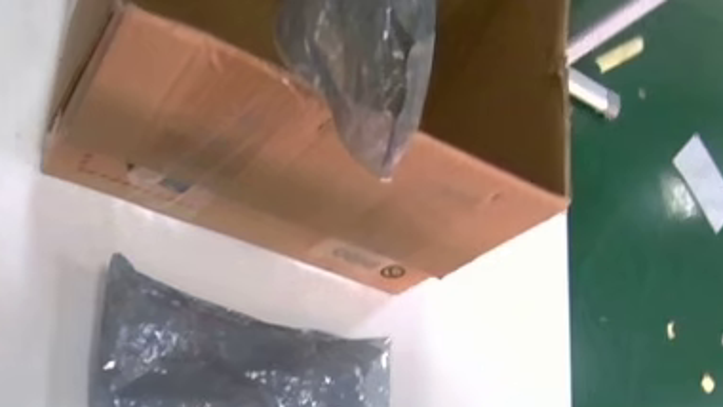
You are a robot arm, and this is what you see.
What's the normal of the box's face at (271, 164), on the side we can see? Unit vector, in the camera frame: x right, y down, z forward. [-0.04, 0.85, -0.52]
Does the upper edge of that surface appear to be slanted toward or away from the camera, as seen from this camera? toward the camera
